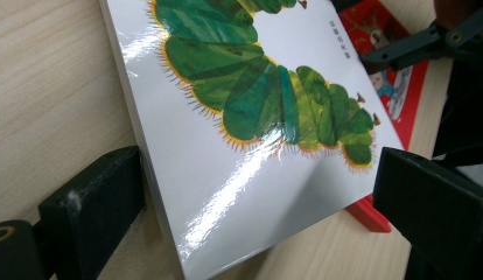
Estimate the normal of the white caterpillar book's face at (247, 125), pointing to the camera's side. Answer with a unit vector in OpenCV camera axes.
x=0.42, y=-0.29, z=-0.86
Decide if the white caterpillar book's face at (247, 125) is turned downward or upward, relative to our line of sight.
Up
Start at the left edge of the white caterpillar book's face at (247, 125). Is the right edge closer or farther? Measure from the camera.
Farther
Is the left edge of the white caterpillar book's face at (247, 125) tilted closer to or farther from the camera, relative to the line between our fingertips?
Closer
